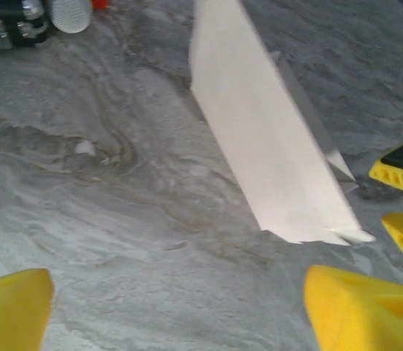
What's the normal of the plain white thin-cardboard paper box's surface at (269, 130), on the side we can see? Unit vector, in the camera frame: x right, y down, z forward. x=-0.91, y=0.38, z=-0.18
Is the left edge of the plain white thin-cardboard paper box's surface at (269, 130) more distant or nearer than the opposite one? More distant.
